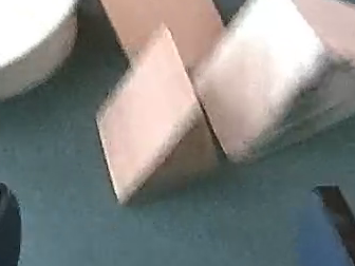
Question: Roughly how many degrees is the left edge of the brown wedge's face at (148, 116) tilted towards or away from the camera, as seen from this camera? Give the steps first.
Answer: Normal (right, down, forward): [-0.78, -0.14, -0.61]
Result: Away from the camera by 55°.

